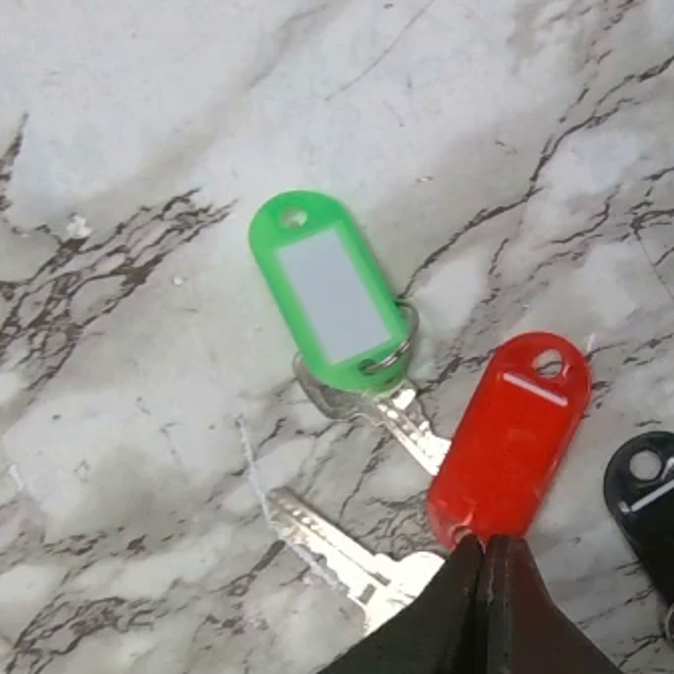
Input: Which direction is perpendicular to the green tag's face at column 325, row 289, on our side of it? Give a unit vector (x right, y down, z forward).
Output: (-0.21, -0.40, -0.89)
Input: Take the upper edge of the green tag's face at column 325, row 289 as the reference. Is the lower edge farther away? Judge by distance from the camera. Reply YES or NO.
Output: NO
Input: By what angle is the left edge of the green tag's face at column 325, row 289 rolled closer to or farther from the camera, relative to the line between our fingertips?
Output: 0 degrees
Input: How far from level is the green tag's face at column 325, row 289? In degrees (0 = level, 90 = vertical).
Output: 15 degrees
